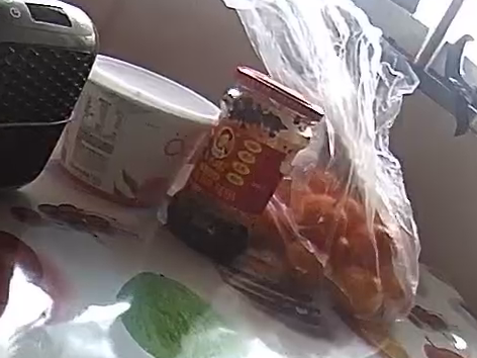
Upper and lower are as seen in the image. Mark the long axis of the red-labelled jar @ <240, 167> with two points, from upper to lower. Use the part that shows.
<282, 83> and <197, 252>
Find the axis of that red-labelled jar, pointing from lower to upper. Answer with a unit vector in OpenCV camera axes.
(0.44, -0.86, -0.26)
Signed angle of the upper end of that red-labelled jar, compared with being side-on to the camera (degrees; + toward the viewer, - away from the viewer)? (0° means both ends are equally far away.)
14
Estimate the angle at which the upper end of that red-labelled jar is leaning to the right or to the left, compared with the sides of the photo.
27° to the right
